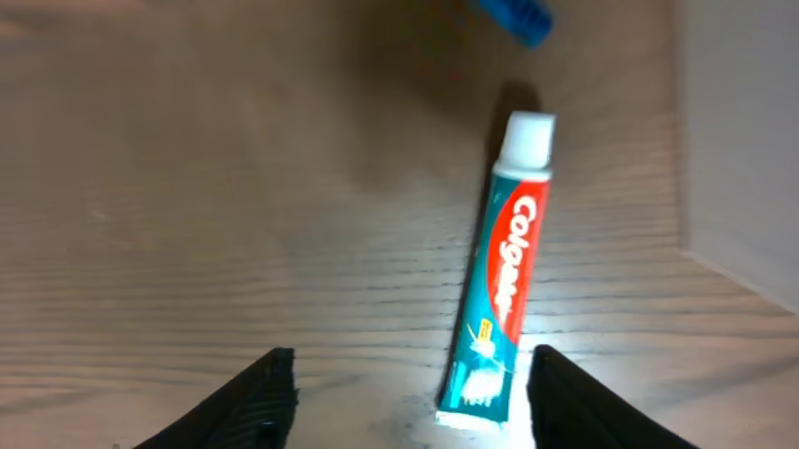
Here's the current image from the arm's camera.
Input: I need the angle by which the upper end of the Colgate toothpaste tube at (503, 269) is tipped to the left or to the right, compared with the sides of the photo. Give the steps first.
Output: Ends: upper (535, 113); lower (468, 432)
Result: right by 12°
